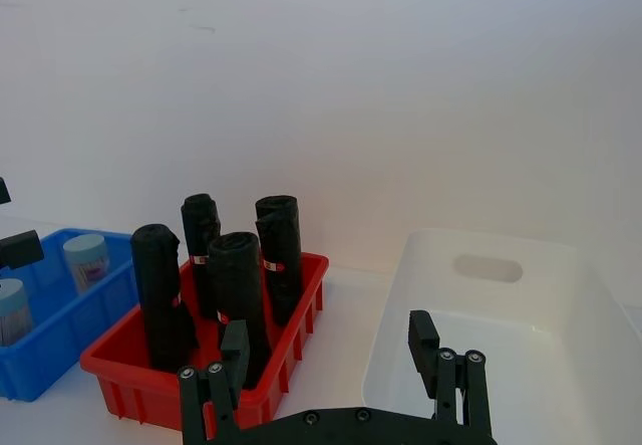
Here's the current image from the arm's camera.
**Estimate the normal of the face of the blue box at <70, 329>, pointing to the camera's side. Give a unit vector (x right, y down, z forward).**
(0.97, 0.16, -0.19)

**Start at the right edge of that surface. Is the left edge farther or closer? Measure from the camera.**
closer

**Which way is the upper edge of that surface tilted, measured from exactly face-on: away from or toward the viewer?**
toward

